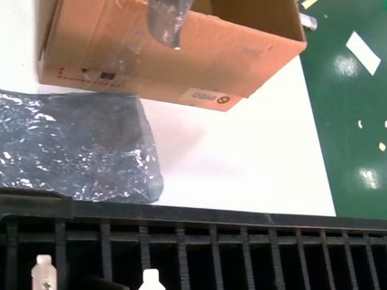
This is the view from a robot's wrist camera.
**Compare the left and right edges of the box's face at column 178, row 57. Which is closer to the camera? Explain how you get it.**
Normal (right, down, forward): x=0.12, y=0.91, z=-0.39
Result: Left

